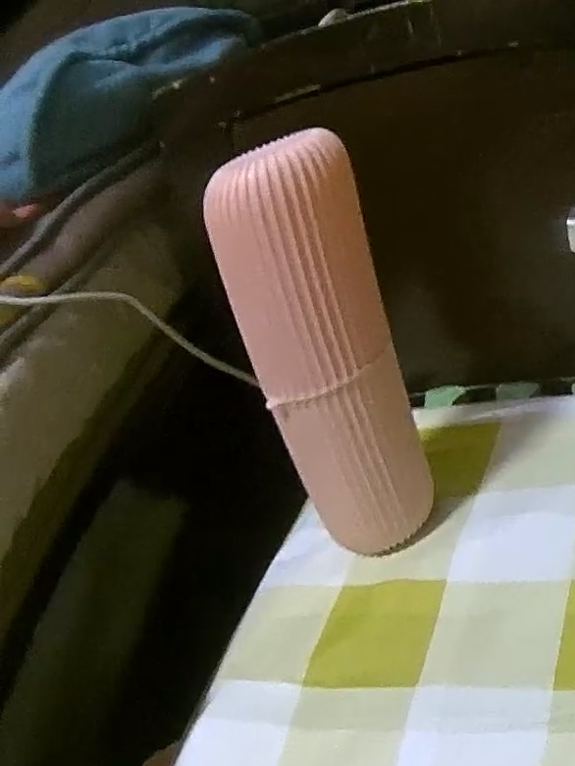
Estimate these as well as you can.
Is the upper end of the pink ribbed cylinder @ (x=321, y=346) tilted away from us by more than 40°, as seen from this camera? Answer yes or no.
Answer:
no
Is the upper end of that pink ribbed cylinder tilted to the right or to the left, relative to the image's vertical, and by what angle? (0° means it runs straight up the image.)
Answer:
17° left
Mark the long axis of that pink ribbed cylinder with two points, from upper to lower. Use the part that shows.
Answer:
(x=270, y=142) and (x=393, y=547)
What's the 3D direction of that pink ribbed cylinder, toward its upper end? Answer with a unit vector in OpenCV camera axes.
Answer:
[-0.37, -0.84, -0.39]
